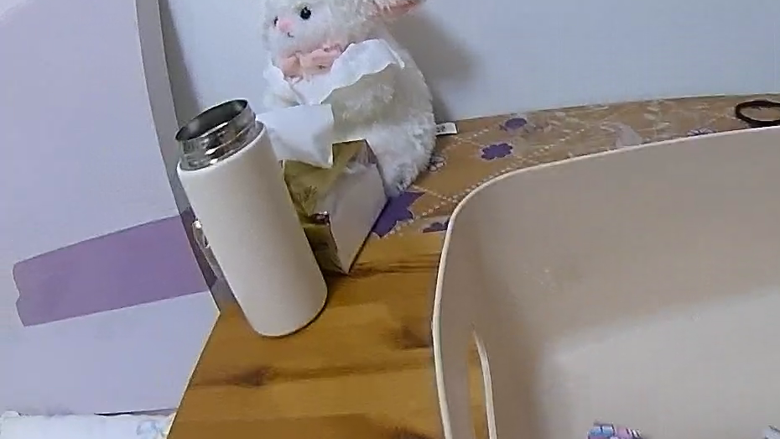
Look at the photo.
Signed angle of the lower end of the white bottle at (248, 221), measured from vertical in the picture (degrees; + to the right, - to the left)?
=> 22
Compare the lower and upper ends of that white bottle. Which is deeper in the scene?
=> the lower end
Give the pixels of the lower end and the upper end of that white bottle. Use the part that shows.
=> (297, 329) and (207, 110)
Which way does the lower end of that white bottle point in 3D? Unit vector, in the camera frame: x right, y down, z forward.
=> (0.26, 0.81, 0.52)
